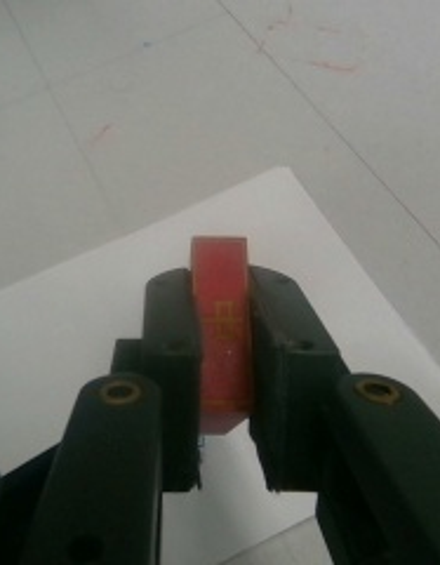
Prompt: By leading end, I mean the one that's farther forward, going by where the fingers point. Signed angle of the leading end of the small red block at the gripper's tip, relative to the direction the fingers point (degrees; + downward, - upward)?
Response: -44

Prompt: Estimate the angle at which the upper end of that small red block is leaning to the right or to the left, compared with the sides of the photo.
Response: left by 3°

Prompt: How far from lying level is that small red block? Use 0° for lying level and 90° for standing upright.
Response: 0°

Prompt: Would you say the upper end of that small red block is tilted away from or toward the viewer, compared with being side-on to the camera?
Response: away

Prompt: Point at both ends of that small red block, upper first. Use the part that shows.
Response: (x=219, y=235) and (x=231, y=431)

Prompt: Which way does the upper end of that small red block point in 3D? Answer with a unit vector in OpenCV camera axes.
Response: x=-0.05, y=-0.88, z=0.48

